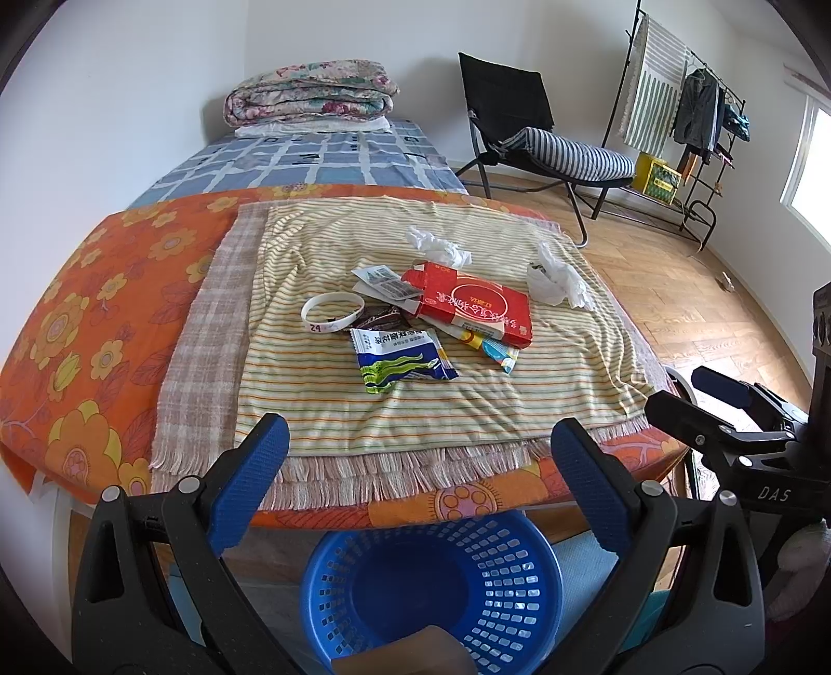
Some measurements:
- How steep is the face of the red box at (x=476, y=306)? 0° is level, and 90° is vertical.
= 10°
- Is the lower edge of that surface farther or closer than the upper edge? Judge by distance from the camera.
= Closer
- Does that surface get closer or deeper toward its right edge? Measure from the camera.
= Deeper
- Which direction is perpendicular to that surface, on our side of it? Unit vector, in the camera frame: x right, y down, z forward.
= x=0.31, y=-0.55, z=-0.78
